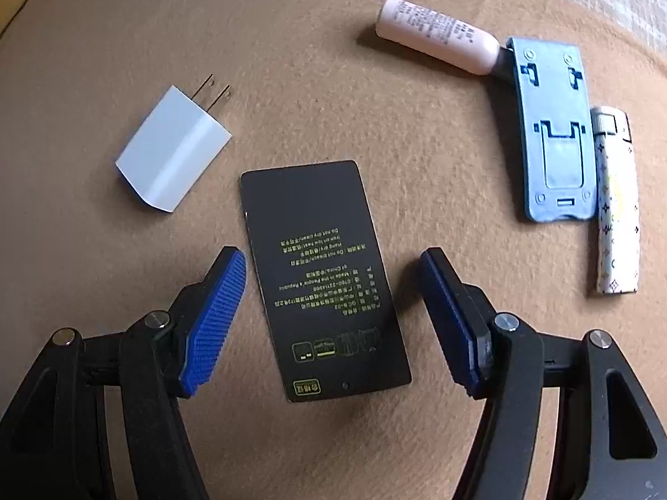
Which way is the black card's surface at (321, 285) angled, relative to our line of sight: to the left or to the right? To the left.
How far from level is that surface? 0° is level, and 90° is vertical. 0°.
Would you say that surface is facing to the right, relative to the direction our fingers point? No.
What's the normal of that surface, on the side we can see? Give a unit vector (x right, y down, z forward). [-0.17, -0.06, -0.98]
